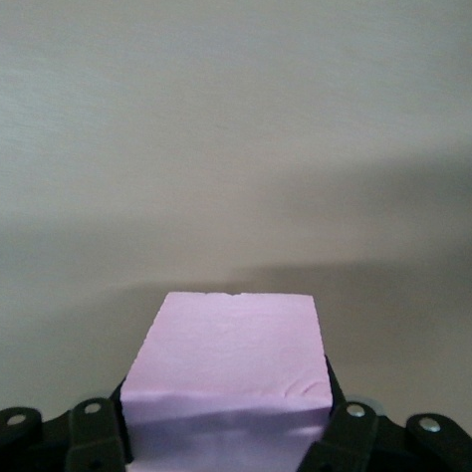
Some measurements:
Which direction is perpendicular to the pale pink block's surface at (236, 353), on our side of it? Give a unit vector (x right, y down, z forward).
(0.00, -0.93, -0.37)
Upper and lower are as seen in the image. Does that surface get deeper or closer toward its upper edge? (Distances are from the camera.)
deeper
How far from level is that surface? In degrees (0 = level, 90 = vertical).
81 degrees
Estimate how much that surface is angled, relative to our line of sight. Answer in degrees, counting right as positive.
0
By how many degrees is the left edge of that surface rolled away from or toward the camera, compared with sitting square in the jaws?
toward by 2 degrees
